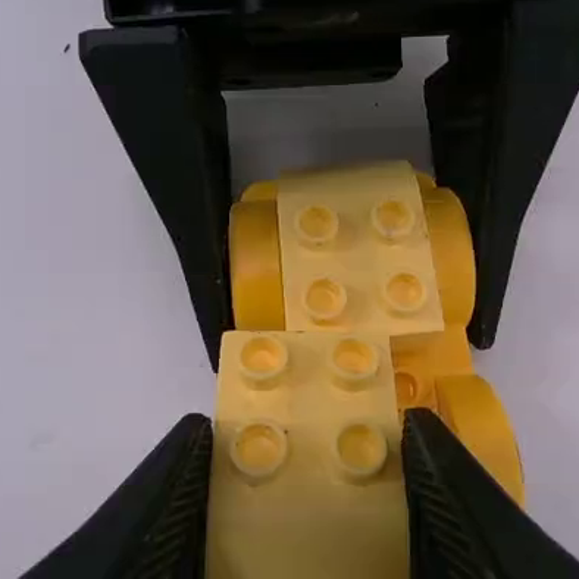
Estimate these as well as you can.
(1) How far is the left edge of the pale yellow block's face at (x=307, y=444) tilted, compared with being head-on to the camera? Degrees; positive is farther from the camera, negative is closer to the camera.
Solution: -2
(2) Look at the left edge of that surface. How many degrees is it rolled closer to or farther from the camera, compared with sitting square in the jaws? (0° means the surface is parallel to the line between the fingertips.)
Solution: 3° closer to the camera
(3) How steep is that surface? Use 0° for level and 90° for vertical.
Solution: 18°
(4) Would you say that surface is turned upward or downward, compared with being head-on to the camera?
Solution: upward
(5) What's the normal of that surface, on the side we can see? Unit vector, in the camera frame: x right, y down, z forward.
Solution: x=0.01, y=-0.60, z=-0.80
